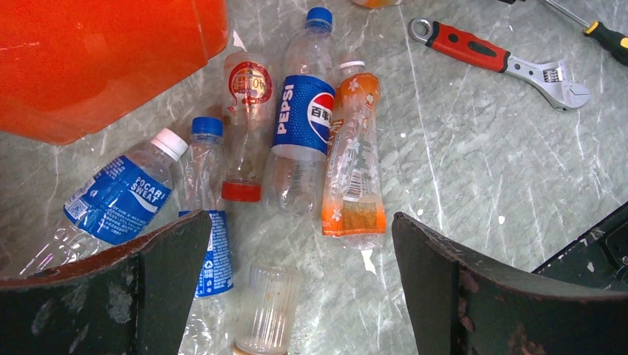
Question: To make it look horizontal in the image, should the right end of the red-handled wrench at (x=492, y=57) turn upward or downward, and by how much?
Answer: turn it up by 21°

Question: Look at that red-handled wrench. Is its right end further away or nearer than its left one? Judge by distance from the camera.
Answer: further away

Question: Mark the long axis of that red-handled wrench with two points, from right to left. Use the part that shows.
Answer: (x=591, y=95) and (x=409, y=25)

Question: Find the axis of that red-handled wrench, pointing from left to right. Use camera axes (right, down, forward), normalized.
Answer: (0.95, 0.31, 0.09)

